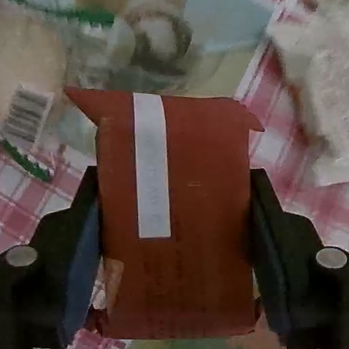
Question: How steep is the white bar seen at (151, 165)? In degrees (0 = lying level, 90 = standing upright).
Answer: 1 degree

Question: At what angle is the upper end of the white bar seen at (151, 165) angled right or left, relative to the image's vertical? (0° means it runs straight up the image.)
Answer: 2 degrees left

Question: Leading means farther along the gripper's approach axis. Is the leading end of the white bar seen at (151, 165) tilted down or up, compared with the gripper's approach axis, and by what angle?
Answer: 52 degrees up

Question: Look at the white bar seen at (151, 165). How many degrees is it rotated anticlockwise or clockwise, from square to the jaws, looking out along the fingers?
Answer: 4 degrees anticlockwise

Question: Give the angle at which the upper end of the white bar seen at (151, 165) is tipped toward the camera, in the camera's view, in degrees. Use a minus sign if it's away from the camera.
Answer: -9

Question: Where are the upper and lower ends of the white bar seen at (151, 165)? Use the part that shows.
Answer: (148, 92) and (154, 238)

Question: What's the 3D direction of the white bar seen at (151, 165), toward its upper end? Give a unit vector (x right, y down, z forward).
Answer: x=-0.05, y=-0.99, z=0.13

